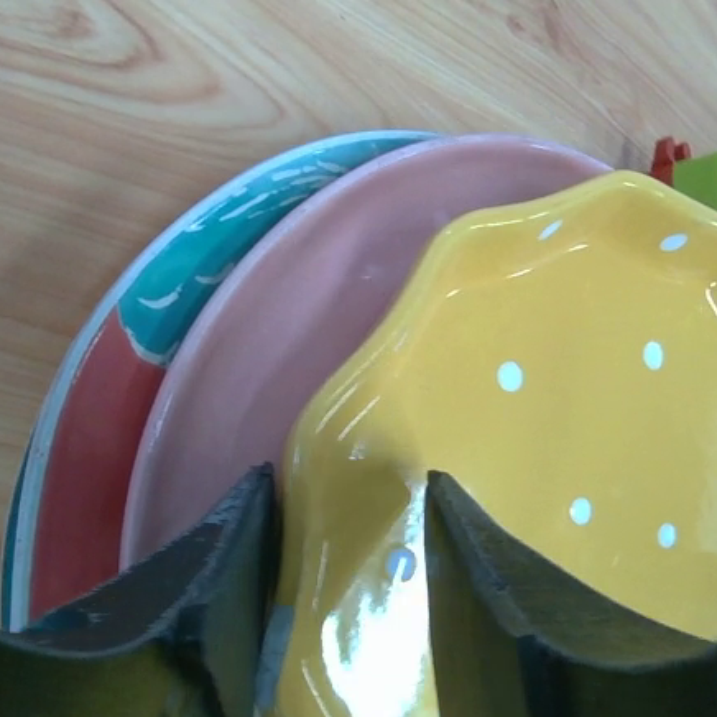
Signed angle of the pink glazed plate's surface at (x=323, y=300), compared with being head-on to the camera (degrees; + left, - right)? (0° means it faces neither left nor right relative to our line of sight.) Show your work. Normal (right, down, forward): x=0.51, y=0.01, z=-0.86
Result: -28
